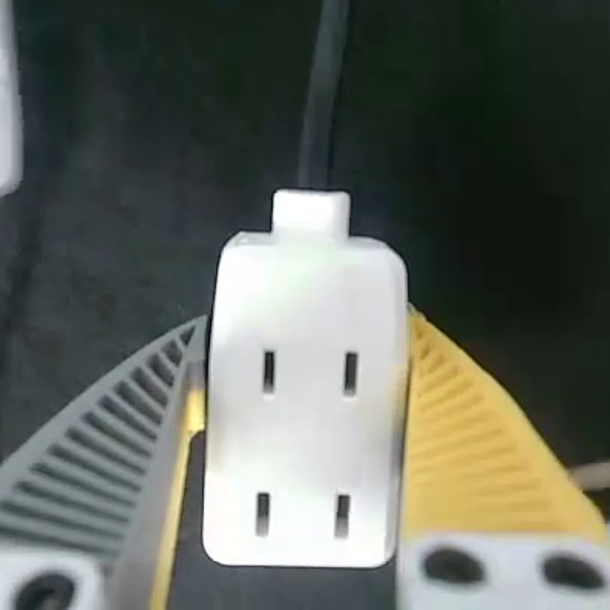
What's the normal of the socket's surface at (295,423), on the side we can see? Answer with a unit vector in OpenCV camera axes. [-0.01, 0.22, -0.97]
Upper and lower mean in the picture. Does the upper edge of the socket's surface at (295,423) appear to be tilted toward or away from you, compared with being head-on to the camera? toward me
